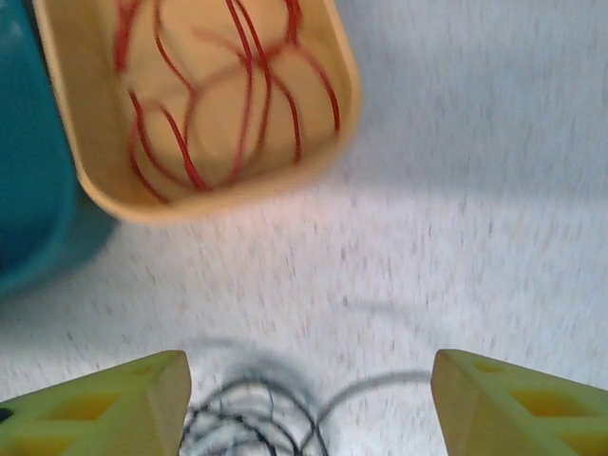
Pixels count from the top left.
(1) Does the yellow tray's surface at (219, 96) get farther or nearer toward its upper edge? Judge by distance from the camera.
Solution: Farther
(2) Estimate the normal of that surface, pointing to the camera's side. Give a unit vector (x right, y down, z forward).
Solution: [-0.04, -0.17, -0.99]
